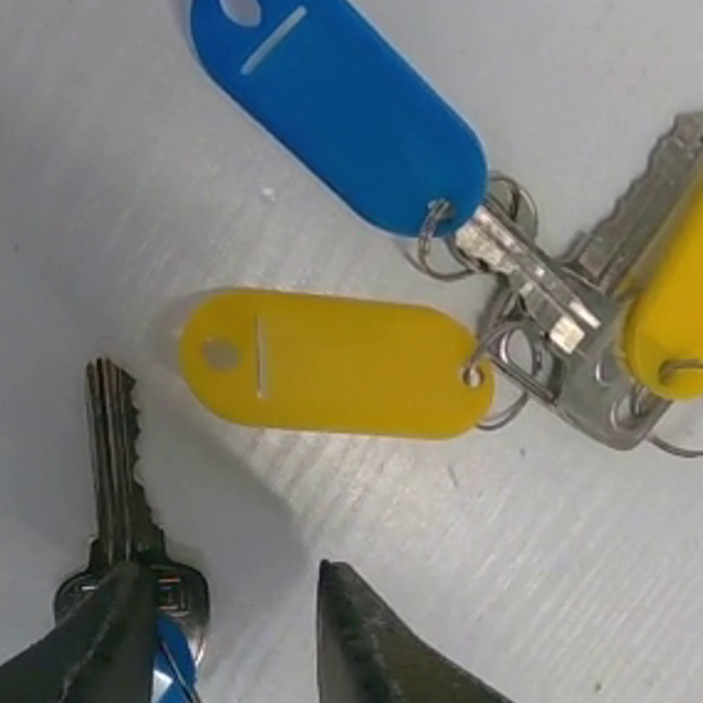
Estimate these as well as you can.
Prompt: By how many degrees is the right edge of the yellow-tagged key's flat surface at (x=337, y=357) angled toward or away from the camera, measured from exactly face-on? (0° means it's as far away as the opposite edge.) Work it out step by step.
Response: Normal (right, down, forward): x=0.33, y=-0.34, z=-0.88
Result: 20 deg away

